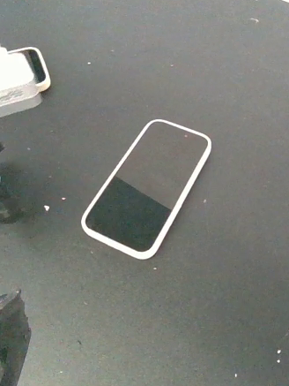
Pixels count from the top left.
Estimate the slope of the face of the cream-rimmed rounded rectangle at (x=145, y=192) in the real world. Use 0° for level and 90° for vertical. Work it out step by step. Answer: Normal (right, down, forward): x=-0.07, y=-0.52, z=-0.85
Up: x=-0.07, y=-0.53, z=-0.85
Result: 0°
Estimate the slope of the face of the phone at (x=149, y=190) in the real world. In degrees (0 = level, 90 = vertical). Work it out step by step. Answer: Normal (right, down, forward): x=-0.08, y=-0.52, z=-0.85
Up: x=-0.07, y=-0.53, z=-0.85
Result: 0°
